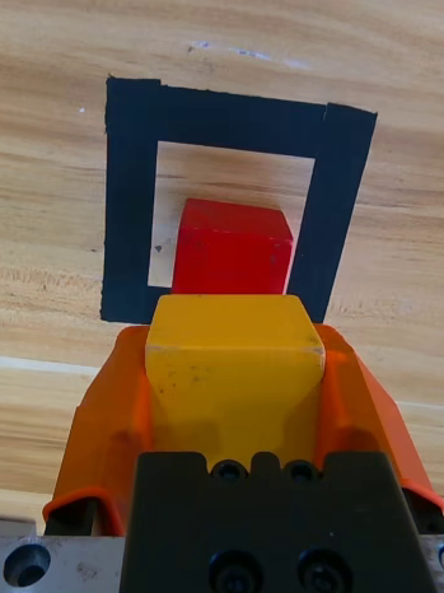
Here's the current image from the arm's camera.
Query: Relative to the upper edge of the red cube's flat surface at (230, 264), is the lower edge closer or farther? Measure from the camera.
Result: farther
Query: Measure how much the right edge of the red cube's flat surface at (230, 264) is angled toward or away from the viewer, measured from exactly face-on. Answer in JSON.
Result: {"direction": "away", "degrees": 3}
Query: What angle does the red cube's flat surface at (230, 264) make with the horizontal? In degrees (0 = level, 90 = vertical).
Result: 2°
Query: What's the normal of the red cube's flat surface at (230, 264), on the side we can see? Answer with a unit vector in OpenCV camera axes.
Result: [0.03, 0.40, -0.92]
